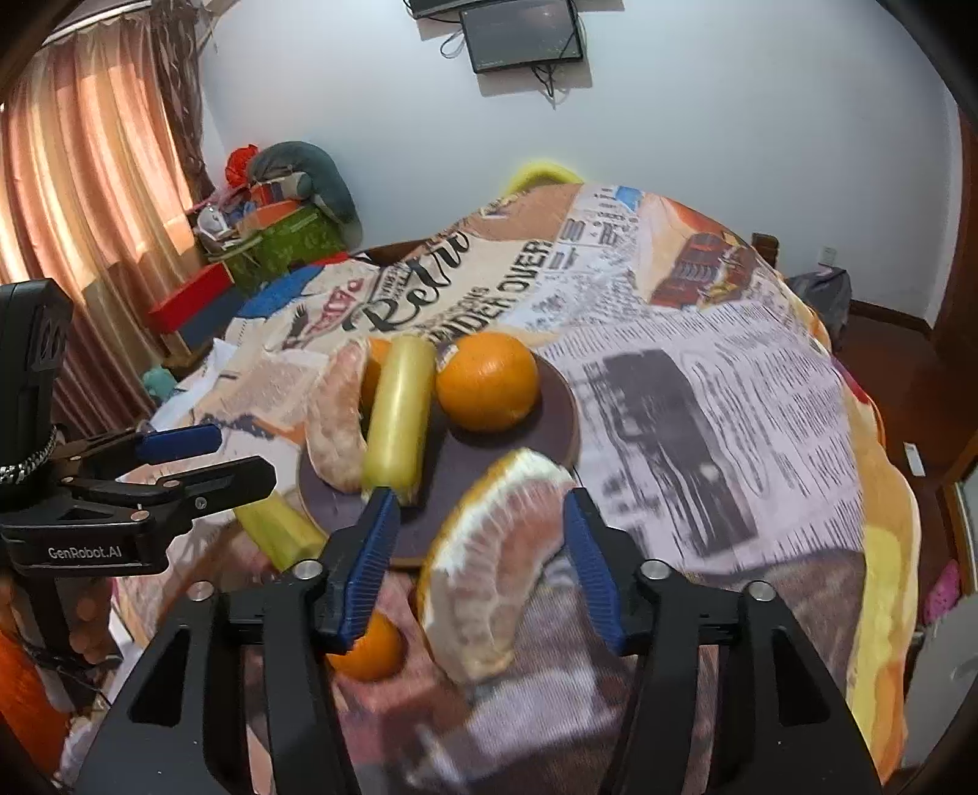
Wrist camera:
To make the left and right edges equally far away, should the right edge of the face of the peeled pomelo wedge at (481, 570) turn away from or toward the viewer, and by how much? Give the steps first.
Normal (right, down, forward): x=0.37, y=-0.33, z=-0.87
Result: Turn it toward the viewer by 21°.
